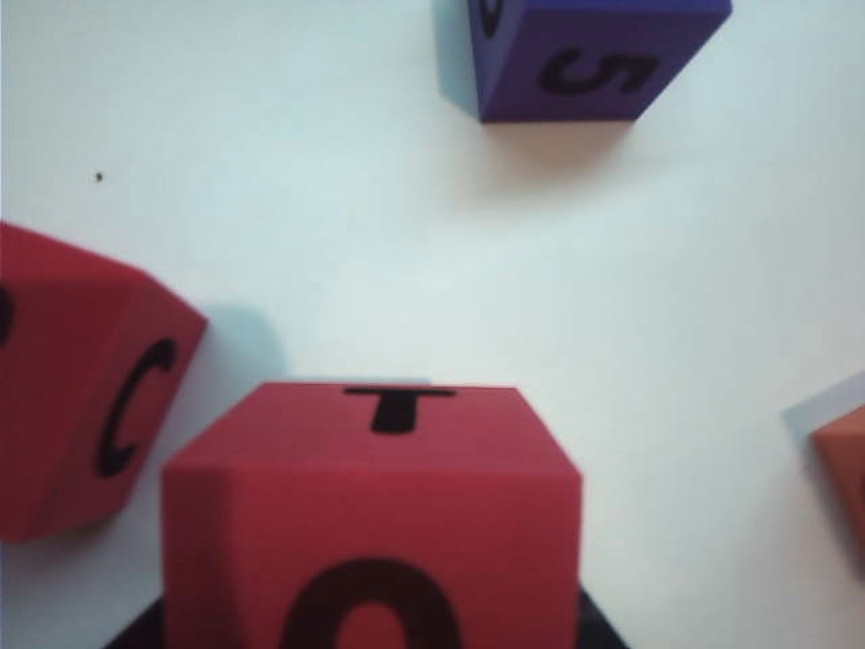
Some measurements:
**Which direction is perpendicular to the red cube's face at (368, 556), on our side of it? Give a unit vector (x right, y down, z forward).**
x=0.03, y=0.08, z=-1.00

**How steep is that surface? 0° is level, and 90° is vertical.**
15 degrees

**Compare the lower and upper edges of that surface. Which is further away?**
The lower edge

